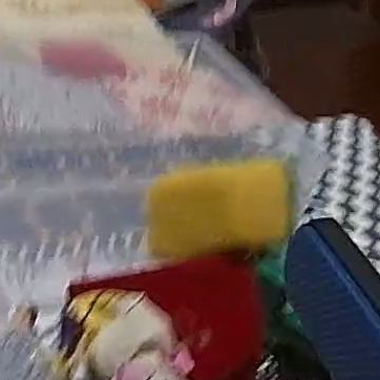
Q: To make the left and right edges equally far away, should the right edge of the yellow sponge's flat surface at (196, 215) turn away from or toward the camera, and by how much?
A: Turn it 36 degrees away from the camera
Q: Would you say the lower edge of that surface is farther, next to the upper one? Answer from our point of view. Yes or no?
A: Yes
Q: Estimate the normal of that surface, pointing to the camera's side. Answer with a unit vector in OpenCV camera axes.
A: x=-0.59, y=0.09, z=-0.80
